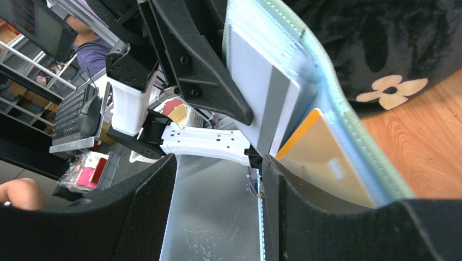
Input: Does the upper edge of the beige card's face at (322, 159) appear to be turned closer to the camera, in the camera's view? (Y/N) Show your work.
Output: Normal (right, down, forward): [-0.94, 0.20, -0.29]
Result: Y
